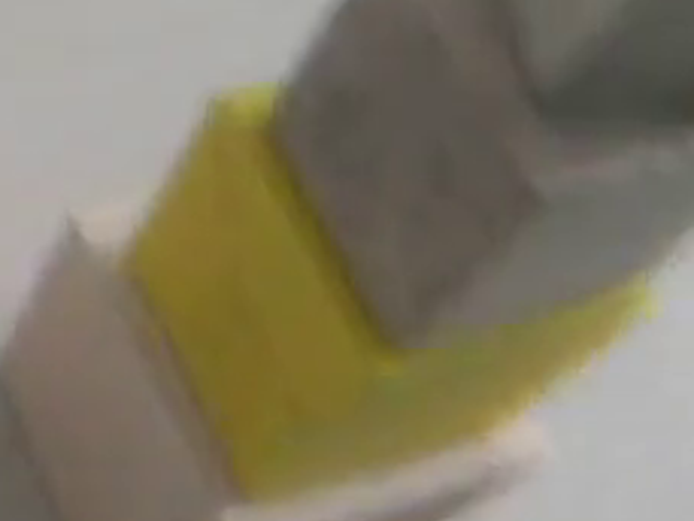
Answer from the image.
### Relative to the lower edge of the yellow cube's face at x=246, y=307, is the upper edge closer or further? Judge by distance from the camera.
closer

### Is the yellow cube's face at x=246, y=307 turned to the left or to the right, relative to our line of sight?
to the left

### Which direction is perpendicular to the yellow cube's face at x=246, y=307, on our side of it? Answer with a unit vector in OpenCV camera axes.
(-0.79, 0.21, -0.57)

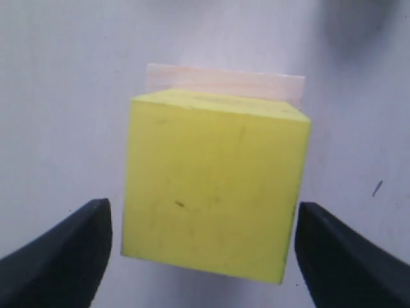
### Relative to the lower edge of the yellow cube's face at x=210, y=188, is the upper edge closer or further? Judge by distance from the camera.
closer

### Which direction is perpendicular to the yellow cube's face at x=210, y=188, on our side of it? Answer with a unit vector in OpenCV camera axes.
(-0.13, 0.25, -0.96)

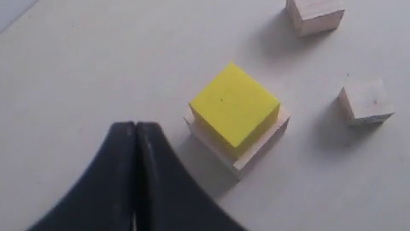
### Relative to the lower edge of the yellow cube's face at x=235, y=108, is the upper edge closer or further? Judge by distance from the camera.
further

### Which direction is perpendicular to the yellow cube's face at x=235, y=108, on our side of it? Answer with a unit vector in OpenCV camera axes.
(-0.08, -0.26, -0.96)

